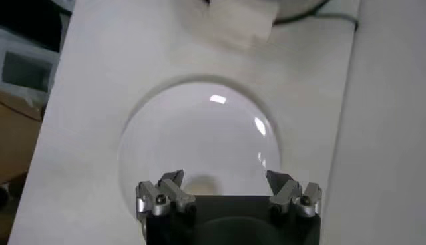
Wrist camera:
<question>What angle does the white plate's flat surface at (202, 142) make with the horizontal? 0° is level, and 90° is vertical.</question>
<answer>3 degrees.</answer>
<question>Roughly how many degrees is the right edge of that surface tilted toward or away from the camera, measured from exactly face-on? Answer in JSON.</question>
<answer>{"direction": "away", "degrees": 4}</answer>
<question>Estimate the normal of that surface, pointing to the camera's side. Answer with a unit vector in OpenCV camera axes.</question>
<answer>x=0.12, y=0.00, z=-0.99</answer>
